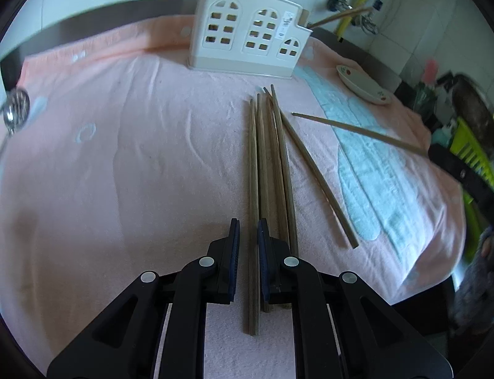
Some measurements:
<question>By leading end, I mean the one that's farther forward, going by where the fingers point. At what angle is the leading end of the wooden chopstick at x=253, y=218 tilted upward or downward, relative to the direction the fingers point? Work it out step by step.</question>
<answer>Ends: upper x=252, y=98; lower x=254, y=335
Axis, lower to upper (right, down, forward): x=0.01, y=-0.85, z=0.52
Fingers: x=0.00, y=-0.33, z=0.94
Result: up by 39 degrees</answer>
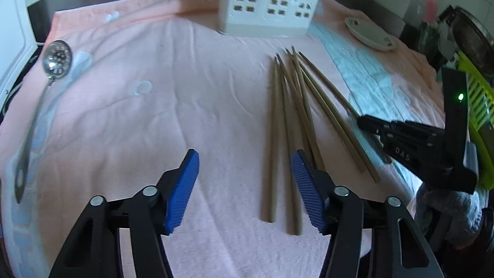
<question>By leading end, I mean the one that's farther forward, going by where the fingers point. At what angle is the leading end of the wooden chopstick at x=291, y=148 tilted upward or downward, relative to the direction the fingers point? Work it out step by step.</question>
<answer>Ends: upper x=279, y=61; lower x=296, y=235
Axis, lower to upper (right, down, forward): x=0.04, y=-0.84, z=0.55
Fingers: x=-0.02, y=-0.43, z=0.90
Result: up by 31 degrees</answer>
